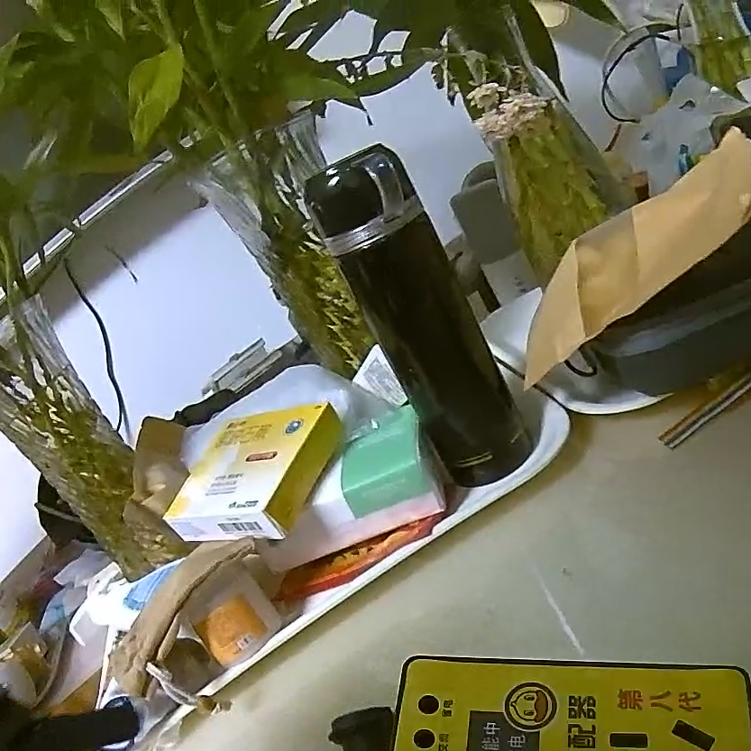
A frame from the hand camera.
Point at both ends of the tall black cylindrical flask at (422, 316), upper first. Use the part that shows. (346, 157) and (500, 478)
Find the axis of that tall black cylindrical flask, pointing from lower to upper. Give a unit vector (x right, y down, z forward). x=-0.46, y=-0.83, z=-0.33
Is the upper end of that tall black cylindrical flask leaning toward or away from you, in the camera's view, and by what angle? 18 deg toward me
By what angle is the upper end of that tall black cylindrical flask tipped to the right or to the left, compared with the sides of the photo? 26 deg to the left
